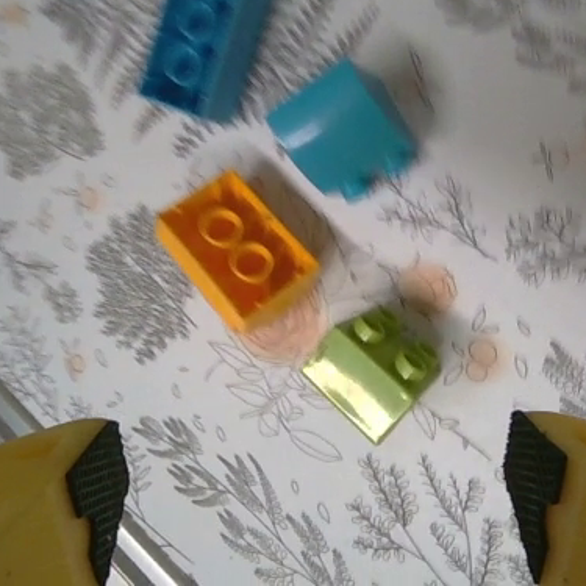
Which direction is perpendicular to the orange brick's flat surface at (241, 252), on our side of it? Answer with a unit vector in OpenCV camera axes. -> [0.11, -0.36, -0.93]
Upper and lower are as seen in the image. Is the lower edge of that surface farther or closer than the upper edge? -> closer
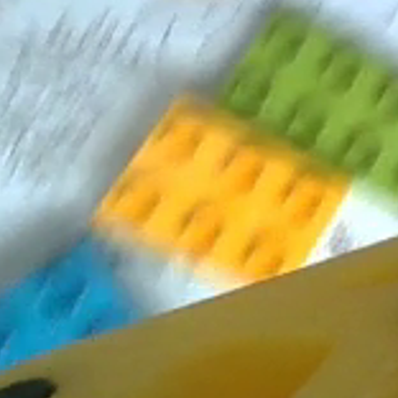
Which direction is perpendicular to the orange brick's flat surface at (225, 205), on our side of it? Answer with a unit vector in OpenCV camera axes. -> [-0.08, 0.09, -0.99]
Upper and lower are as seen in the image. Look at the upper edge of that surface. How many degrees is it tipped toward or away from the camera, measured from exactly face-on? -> toward by 5 degrees
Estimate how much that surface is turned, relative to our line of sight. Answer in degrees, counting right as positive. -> -4
